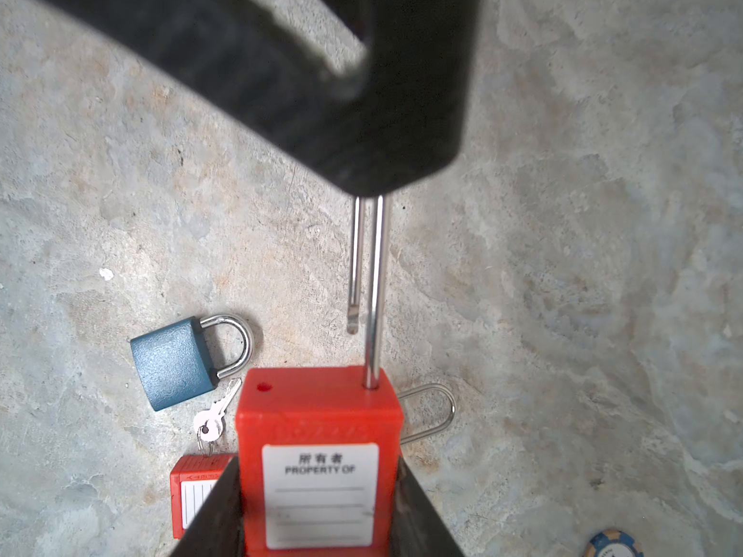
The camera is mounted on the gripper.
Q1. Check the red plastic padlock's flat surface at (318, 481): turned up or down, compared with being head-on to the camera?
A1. Down

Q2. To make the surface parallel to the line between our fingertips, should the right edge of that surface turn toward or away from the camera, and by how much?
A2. Turn it toward the camera by 1 degree

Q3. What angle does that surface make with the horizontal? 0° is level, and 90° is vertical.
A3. 15 degrees

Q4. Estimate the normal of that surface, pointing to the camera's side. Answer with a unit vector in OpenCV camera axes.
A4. [0.22, 0.25, -0.94]

